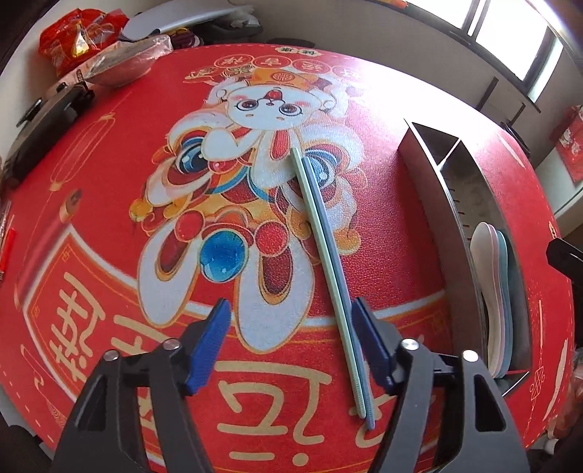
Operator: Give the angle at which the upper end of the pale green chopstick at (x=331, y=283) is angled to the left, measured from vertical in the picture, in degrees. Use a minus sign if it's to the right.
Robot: 15
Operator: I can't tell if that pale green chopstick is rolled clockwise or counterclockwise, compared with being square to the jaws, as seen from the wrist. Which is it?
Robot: counterclockwise
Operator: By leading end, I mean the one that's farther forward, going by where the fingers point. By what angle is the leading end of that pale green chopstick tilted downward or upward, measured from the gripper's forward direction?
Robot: 52 degrees upward
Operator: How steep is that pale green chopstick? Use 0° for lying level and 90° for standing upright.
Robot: 1 degree
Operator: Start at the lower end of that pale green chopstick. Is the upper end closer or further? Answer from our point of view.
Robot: further
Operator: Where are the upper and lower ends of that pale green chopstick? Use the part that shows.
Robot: (x=291, y=147) and (x=362, y=418)
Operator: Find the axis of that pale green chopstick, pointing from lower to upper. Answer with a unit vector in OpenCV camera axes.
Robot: x=-0.21, y=-0.89, z=0.40
